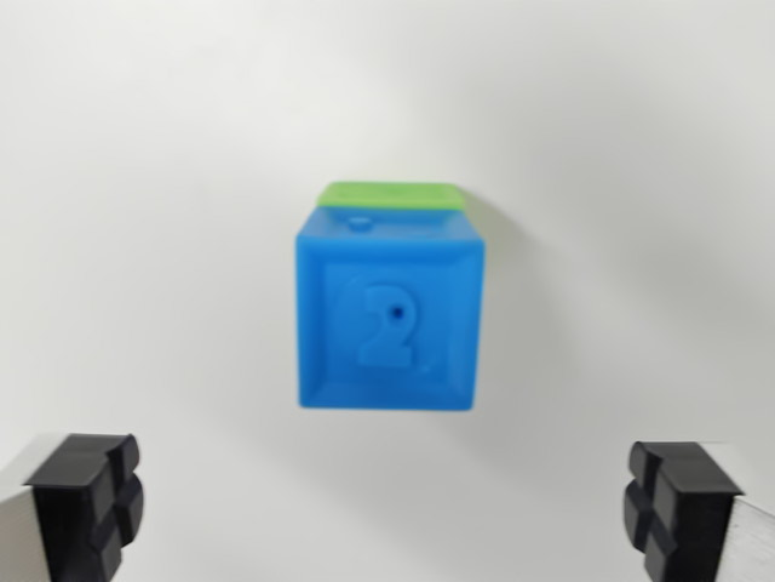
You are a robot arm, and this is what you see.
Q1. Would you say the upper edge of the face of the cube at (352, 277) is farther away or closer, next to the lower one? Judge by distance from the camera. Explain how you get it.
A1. Normal (right, down, forward): [0.03, 0.29, -0.96]
Result: Closer.

